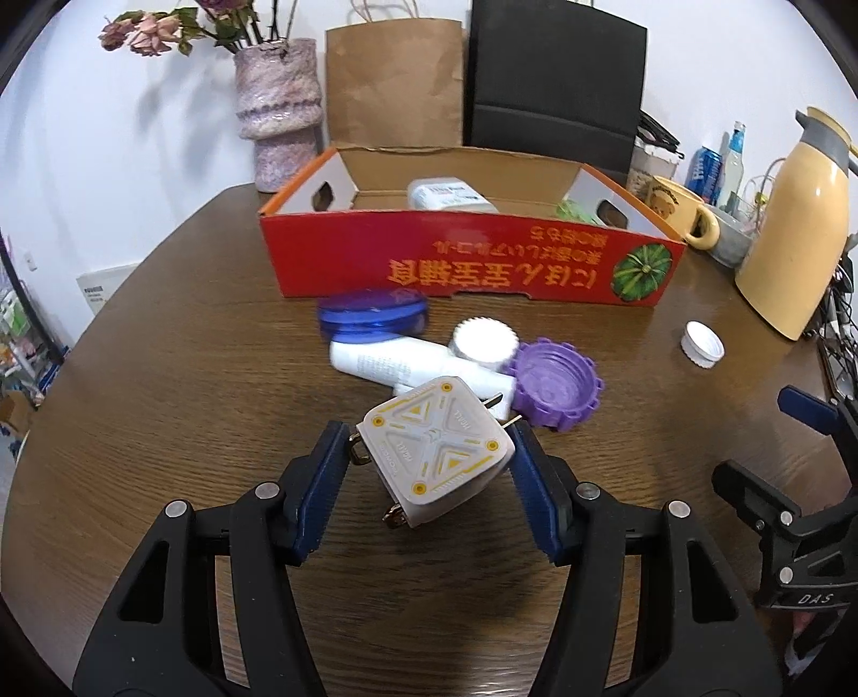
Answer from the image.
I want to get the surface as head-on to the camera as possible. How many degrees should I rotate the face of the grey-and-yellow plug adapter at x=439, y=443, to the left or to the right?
turn it left by 2°
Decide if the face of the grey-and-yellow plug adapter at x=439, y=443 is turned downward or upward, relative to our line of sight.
up
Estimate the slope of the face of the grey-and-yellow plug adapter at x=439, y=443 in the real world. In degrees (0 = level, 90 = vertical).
4°
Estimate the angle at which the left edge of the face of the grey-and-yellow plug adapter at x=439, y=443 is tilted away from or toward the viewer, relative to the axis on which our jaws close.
away by 1°
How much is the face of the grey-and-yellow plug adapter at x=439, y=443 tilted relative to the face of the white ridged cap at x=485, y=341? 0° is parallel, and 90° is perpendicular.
4°
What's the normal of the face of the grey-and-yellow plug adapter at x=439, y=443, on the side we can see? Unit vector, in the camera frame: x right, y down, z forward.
x=0.01, y=-0.65, z=-0.76
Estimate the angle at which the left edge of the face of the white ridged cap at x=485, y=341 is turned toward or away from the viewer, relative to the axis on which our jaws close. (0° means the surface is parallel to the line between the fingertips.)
0°
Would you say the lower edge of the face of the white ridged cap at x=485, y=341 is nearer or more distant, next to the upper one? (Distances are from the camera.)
nearer
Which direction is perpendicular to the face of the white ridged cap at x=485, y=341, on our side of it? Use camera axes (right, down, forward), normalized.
x=0.01, y=-0.70, z=-0.71
